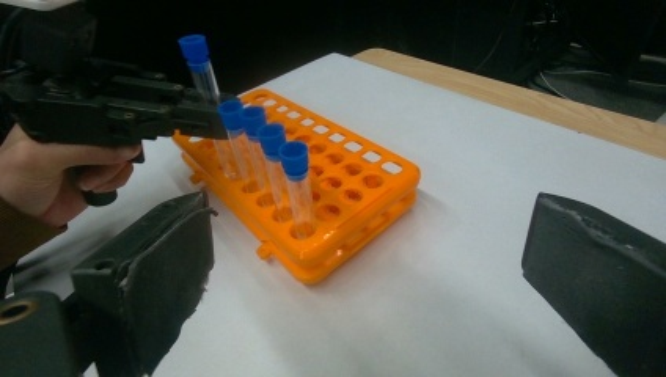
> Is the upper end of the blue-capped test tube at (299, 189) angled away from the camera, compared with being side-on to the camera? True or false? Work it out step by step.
Ends: upper (292, 141); lower (306, 237)
Axis, lower to upper (right, down, forward): x=-0.03, y=-0.71, z=-0.71
Result: False
